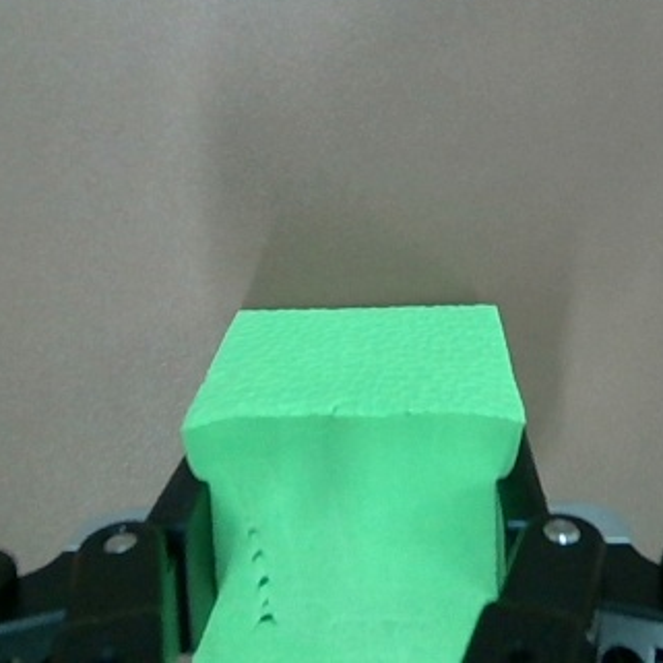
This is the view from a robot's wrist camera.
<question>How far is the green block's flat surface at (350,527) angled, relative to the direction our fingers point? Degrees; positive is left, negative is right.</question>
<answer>0</answer>
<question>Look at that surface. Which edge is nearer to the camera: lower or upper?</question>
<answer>the upper edge</answer>
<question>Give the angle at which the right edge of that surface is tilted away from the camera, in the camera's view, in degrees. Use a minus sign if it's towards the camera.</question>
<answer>-4</answer>
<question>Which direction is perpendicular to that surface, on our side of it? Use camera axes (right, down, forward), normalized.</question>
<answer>x=-0.09, y=0.29, z=-0.95</answer>
